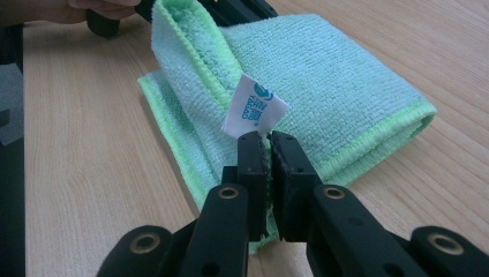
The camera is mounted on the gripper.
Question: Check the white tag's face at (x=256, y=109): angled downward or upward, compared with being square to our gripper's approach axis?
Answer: Down.

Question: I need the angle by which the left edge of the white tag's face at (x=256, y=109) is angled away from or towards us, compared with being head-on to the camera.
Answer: 14 degrees away.

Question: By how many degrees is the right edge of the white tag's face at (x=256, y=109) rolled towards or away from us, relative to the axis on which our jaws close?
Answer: 14 degrees towards.

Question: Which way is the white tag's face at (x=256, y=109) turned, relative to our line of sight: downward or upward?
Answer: Down.

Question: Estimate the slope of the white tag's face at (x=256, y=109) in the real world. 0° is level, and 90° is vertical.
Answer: 74 degrees.

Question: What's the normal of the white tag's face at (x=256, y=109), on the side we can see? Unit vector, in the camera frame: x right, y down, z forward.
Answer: (-0.24, 0.61, -0.76)

